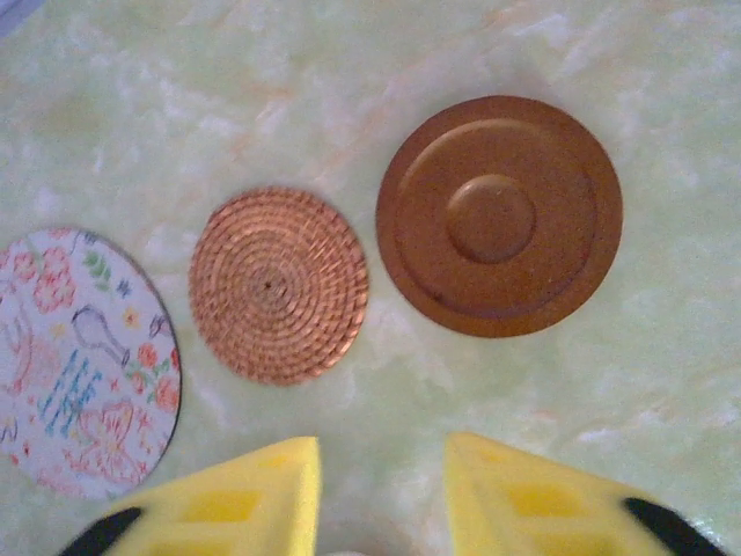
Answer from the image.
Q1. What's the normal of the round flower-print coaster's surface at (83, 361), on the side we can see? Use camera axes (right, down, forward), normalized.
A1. (-0.29, 0.02, -0.96)

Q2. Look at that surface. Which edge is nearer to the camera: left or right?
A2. the right edge

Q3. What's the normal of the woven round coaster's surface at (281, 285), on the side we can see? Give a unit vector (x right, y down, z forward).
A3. (-0.30, 0.04, -0.95)

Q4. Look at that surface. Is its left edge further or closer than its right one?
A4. further

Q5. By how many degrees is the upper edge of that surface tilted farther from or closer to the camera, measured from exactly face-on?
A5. 3 degrees closer to the camera

